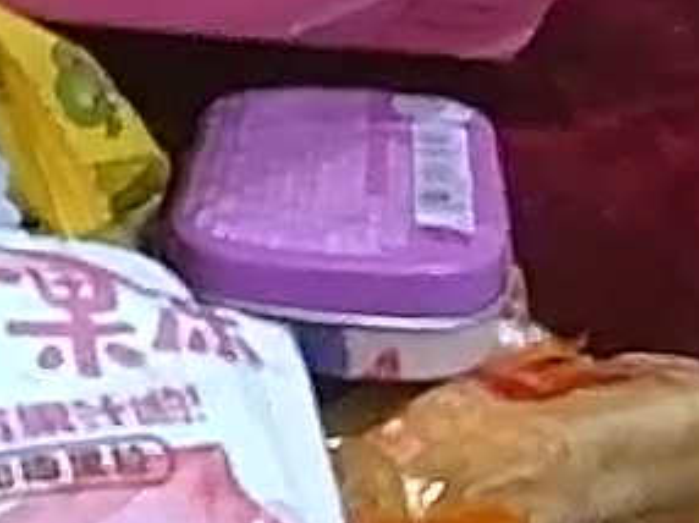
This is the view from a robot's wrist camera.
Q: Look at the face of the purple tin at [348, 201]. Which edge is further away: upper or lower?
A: Upper.
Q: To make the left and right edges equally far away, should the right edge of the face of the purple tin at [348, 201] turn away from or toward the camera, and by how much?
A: Turn it toward the camera by 8 degrees.
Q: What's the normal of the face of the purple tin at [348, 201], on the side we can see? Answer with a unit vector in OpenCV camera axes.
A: x=0.08, y=-0.86, z=-0.51
